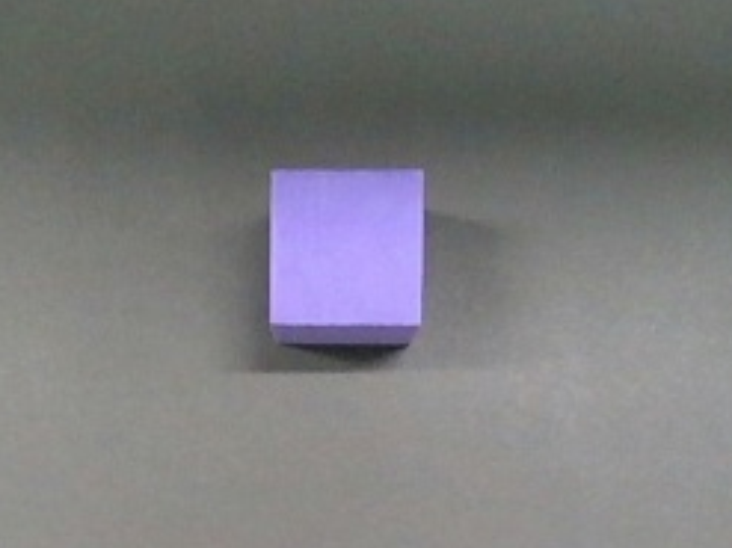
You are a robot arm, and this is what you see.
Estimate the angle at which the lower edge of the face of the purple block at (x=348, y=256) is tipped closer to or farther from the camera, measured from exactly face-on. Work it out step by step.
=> Normal (right, down, forward): [0.02, -0.11, -0.99]
Result: 7° closer
